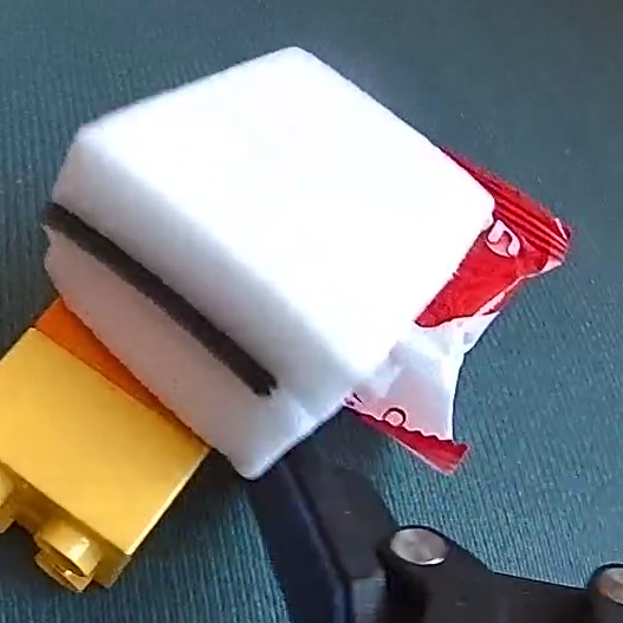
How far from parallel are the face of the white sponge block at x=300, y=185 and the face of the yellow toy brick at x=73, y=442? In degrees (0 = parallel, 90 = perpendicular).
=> 10°
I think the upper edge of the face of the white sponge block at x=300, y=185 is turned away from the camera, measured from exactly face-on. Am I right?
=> yes
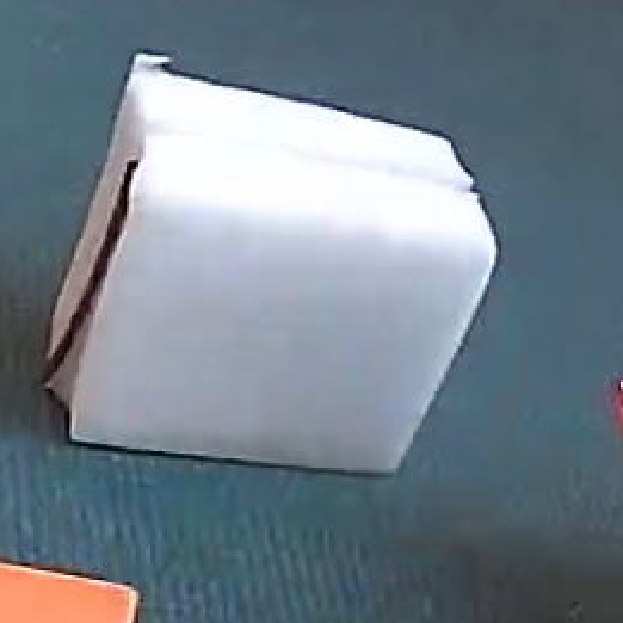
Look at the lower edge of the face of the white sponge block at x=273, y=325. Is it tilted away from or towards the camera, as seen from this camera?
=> away
